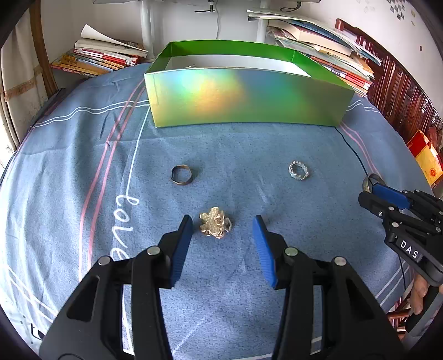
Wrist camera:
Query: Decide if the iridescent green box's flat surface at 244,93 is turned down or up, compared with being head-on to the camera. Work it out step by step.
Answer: Normal (right, down, forward): [0.13, 0.84, -0.53]
Result: down
